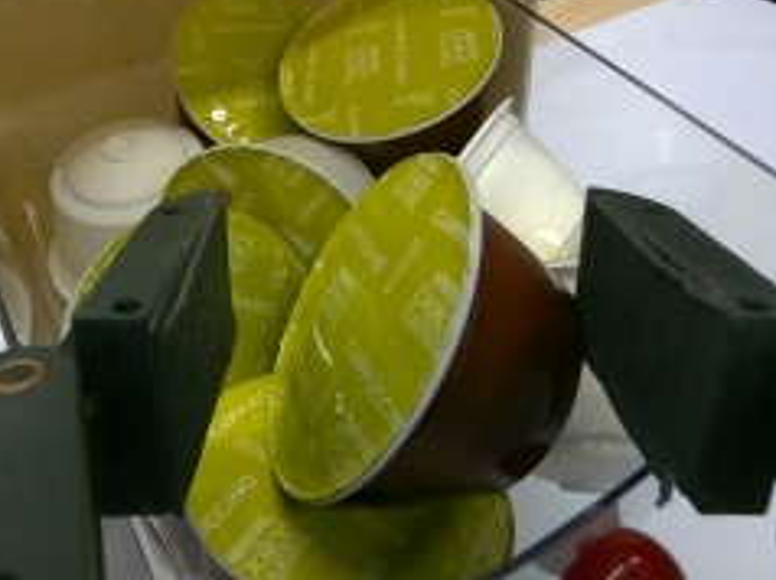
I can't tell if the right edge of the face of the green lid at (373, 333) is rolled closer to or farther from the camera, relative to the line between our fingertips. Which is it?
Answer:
closer
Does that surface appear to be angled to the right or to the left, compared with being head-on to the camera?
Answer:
left
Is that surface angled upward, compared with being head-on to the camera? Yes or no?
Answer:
yes
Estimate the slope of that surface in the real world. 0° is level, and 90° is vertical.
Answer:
41 degrees
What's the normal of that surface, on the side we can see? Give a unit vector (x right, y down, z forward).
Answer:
[-0.69, -0.36, -0.63]
